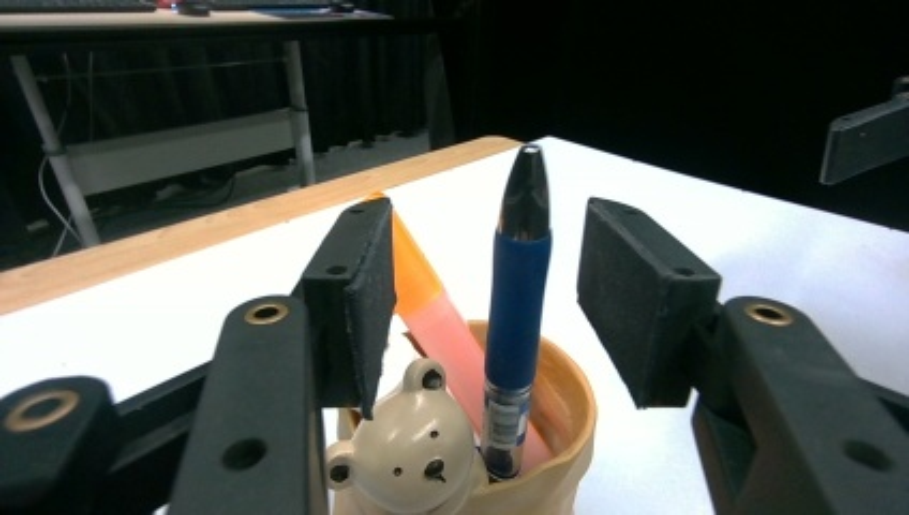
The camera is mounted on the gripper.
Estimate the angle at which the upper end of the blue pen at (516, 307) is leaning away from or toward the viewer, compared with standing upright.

away by 2 deg

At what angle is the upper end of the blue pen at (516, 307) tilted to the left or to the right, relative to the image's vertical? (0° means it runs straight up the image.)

right by 5 deg

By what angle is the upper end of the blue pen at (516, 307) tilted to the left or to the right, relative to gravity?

left by 2 deg

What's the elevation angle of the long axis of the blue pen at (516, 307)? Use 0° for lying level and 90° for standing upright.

87 deg

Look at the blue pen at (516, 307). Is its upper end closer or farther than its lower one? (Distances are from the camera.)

closer

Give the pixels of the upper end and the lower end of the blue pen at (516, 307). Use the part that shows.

(530, 144) and (500, 479)

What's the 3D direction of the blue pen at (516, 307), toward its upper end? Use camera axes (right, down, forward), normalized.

x=0.01, y=-0.87, z=-0.49

